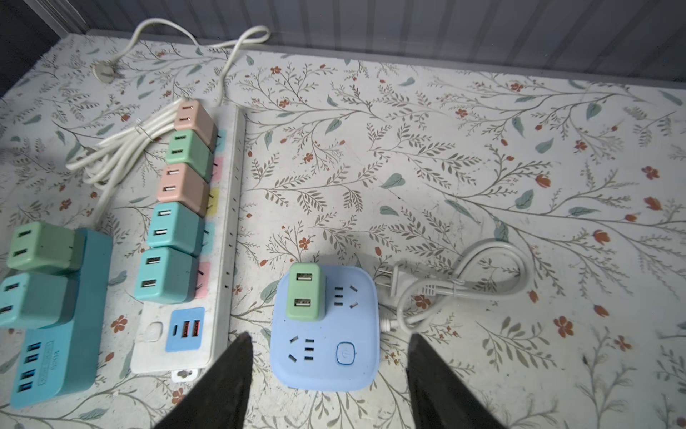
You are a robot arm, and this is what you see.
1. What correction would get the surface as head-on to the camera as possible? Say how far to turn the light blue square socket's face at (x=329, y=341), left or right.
turn it 5 degrees right
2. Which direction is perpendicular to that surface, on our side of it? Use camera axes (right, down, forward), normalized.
x=-0.03, y=-0.41, z=-0.91
